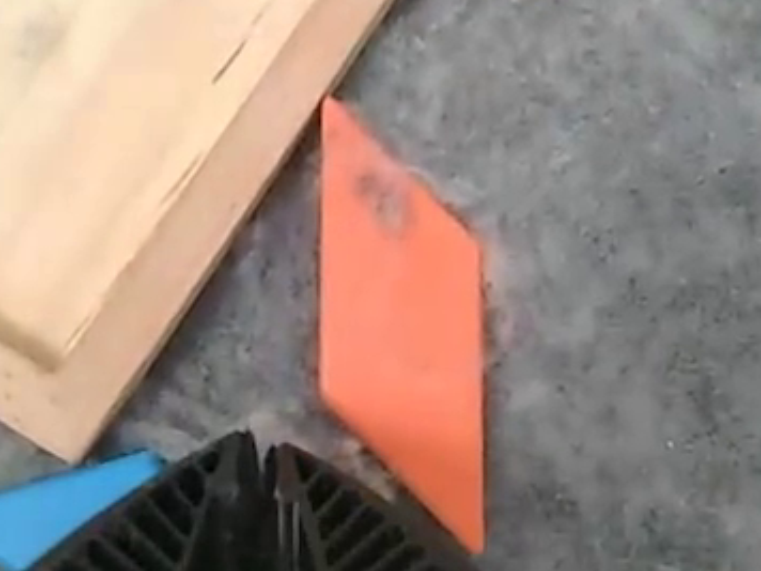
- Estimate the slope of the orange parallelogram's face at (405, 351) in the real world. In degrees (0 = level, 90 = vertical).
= 10°.
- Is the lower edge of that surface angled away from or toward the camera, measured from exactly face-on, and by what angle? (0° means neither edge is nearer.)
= Toward the camera by 1°.
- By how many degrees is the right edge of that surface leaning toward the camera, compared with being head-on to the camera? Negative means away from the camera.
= -5
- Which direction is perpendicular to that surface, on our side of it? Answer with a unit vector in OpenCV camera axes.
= x=0.06, y=-0.09, z=-0.99
